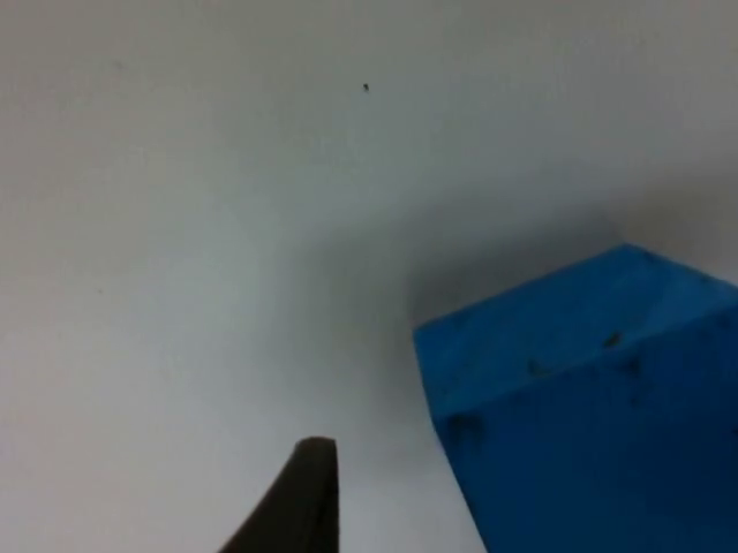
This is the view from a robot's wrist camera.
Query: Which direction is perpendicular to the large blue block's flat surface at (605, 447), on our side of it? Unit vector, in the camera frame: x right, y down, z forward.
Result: (-0.01, 0.18, -0.98)
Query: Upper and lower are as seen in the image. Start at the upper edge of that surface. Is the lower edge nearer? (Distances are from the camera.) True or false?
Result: false
